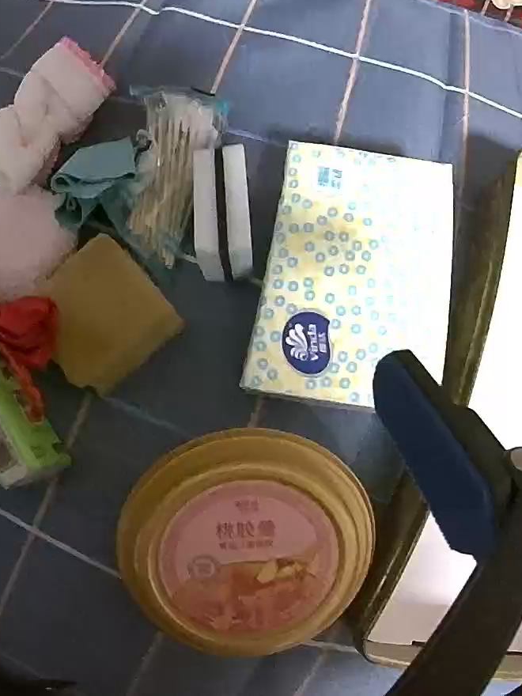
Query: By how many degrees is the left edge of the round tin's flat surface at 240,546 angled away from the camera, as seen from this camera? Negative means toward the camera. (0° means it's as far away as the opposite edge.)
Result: 0
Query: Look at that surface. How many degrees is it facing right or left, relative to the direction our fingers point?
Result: left by 11 degrees
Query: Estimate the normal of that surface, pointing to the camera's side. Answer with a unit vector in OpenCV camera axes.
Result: [0.03, -0.17, -0.99]
